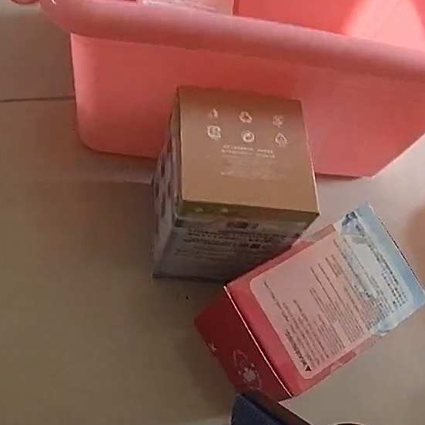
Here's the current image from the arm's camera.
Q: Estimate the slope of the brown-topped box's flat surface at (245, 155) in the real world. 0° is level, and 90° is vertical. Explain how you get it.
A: Normal (right, down, forward): (0.24, -0.43, -0.87)
Up: (0.24, -0.43, -0.87)
Result: 0°
